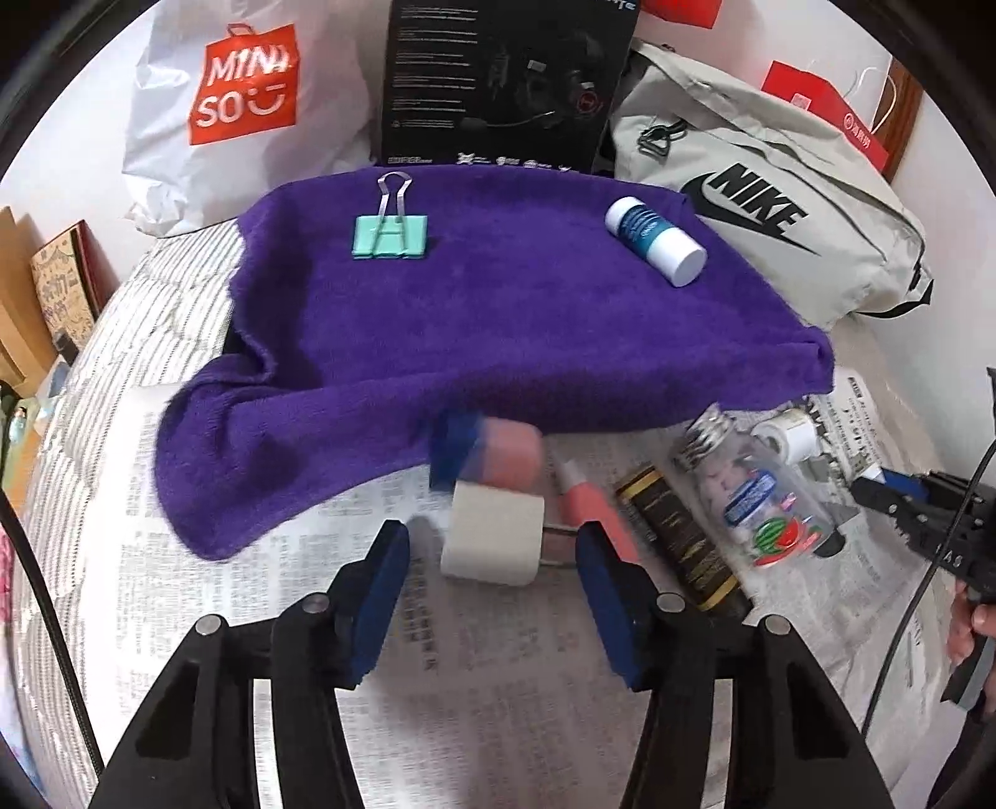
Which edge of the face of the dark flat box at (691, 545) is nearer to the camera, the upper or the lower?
lower
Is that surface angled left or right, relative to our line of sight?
right
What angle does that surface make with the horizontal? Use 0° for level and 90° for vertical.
4 degrees
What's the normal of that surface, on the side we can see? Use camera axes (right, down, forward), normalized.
(0.07, -0.58, -0.81)
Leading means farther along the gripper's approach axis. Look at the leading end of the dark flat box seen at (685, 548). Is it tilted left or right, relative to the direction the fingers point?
left
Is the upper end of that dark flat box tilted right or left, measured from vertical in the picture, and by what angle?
36 degrees left
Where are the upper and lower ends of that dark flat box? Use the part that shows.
(629, 474) and (737, 623)
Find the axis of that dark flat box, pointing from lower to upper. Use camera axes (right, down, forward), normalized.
(-0.53, -0.71, 0.47)
